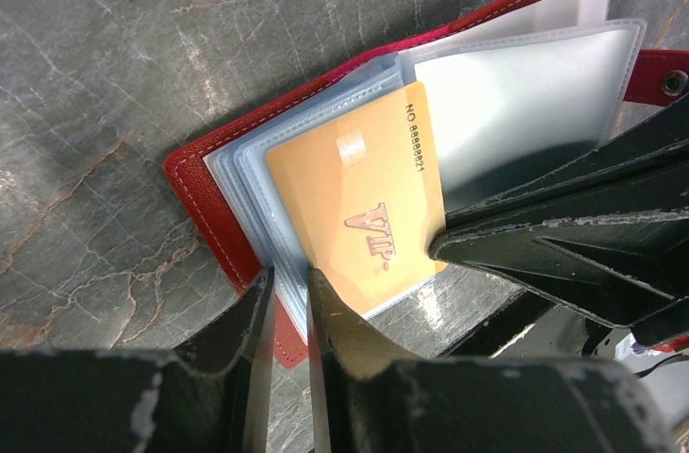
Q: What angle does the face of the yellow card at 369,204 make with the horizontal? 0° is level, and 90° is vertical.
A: 11 deg.
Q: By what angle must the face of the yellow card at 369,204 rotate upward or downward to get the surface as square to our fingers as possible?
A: Turn it down by 20 deg.
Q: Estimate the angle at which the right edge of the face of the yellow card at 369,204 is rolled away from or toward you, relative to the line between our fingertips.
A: Away by 17 deg.
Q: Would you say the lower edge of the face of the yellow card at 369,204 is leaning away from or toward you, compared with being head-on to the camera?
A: Away.
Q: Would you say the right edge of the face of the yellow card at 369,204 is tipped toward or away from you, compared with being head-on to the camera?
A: Away.
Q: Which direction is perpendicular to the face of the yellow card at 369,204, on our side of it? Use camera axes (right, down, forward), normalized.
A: [0.40, 0.47, -0.79]
